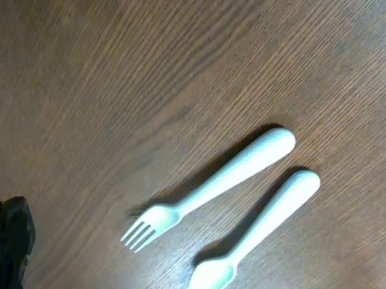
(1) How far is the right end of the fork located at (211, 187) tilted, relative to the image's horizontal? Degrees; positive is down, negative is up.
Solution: -33
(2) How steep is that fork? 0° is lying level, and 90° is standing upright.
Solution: 1 deg
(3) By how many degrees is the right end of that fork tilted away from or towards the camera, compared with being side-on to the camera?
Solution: 33 deg towards
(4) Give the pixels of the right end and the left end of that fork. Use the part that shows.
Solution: (293, 133) and (123, 244)
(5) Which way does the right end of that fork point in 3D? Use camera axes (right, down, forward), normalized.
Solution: (0.71, -0.51, -0.49)
